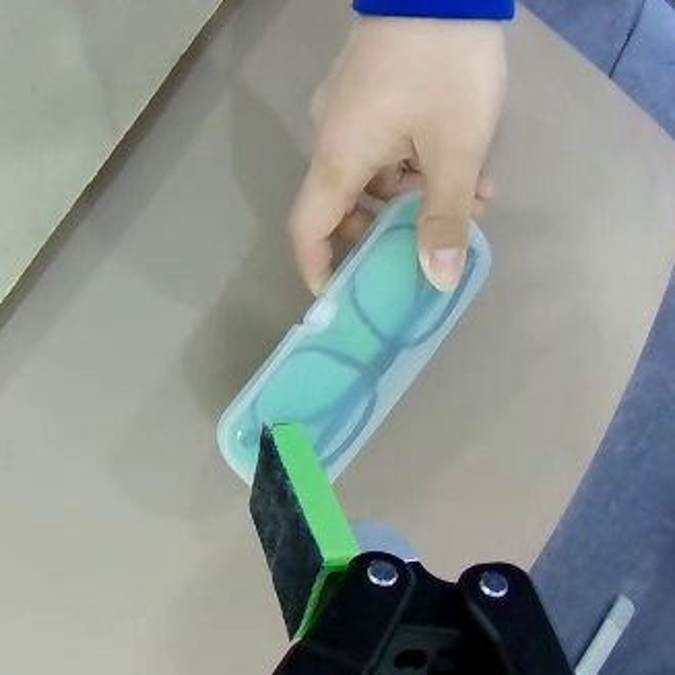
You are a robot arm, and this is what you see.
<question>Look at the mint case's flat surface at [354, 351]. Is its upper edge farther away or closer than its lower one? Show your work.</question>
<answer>Normal (right, down, forward): x=0.25, y=0.19, z=-0.95
Result: Closer.</answer>
